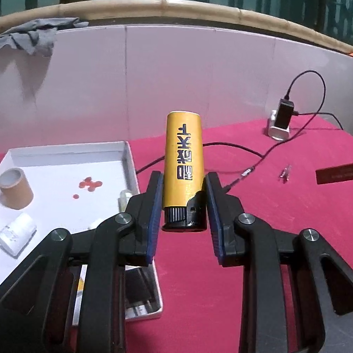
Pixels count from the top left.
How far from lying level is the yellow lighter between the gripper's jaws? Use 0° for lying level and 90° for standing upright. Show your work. Ends: lower column 185, row 231; upper column 182, row 111
Axis, upper to lower (right, down, forward): (0.00, 0.91, -0.41)
Up: (0.06, -0.73, -0.68)
Result: 23 deg
